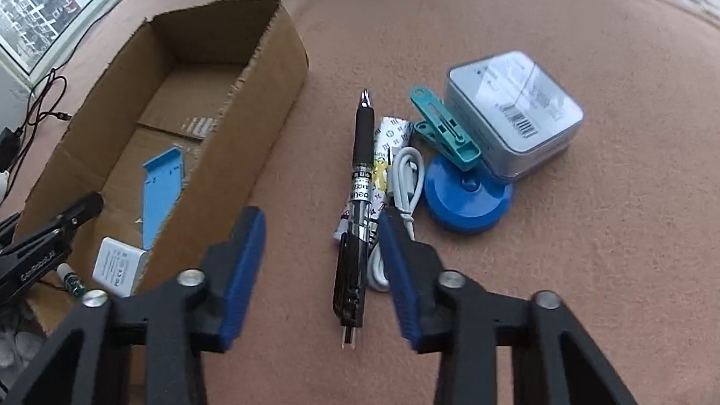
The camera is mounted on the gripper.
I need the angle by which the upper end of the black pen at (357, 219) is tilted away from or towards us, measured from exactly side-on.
20° away from us

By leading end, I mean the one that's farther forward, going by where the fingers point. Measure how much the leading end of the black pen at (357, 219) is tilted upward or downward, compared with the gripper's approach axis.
44° upward

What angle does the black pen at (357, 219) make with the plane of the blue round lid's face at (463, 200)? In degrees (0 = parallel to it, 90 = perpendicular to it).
0°

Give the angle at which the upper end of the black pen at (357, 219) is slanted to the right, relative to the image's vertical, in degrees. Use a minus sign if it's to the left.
6

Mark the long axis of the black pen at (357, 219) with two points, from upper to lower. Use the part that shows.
(368, 90) and (341, 346)

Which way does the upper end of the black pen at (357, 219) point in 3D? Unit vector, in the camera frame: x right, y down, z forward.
[0.09, -0.94, 0.34]

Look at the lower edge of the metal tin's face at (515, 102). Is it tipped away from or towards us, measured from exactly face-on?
Towards us

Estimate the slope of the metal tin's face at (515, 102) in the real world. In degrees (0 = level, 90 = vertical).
11°

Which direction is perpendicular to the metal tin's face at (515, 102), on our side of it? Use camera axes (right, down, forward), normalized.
[0.00, -0.46, -0.89]

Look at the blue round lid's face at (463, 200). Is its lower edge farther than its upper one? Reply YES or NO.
NO

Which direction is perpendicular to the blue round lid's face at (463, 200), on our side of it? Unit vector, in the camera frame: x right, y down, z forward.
[-0.17, -0.34, -0.92]

